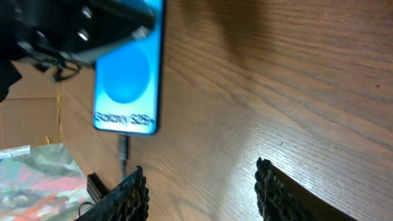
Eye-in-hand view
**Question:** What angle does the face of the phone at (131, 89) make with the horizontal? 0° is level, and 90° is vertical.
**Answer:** 25 deg

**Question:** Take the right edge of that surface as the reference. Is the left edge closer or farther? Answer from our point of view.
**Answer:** Farther

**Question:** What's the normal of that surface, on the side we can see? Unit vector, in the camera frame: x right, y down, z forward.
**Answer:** (-0.30, -0.01, -0.95)

